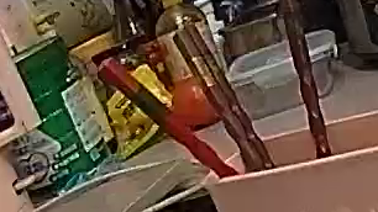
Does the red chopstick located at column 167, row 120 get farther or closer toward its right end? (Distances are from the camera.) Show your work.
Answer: Ends: right column 233, row 180; left column 101, row 61
Axis, left to right (right, down, forward): (0.70, 0.67, 0.23)
Result: Farther
